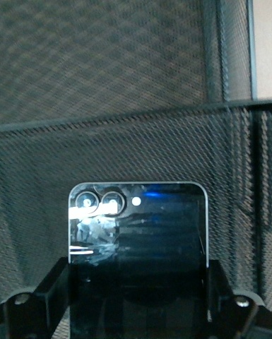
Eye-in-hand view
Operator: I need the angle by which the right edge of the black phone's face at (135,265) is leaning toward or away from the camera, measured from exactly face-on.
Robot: 6 degrees toward
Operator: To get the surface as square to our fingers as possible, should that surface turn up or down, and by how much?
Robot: Turn it 9 degrees down
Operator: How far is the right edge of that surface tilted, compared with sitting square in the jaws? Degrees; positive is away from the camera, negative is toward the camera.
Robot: -1
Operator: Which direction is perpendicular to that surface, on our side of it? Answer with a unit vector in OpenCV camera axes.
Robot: (-0.10, -0.05, -0.99)
